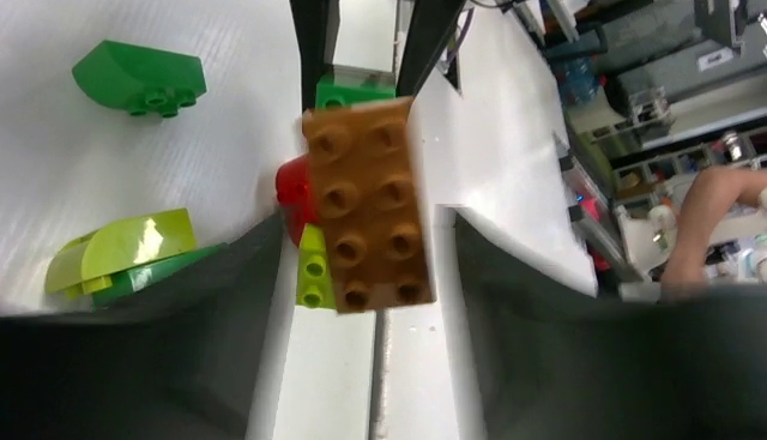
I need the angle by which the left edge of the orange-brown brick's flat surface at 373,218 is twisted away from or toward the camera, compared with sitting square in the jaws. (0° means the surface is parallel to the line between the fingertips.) Away by 2 degrees.
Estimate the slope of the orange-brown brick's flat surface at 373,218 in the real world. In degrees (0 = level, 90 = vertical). 63 degrees.
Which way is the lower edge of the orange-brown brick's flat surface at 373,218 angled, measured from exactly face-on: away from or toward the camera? Away.
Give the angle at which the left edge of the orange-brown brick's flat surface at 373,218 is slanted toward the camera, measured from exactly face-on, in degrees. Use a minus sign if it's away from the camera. -4
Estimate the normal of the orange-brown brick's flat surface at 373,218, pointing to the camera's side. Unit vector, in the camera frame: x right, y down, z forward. (-0.04, 0.28, -0.96)
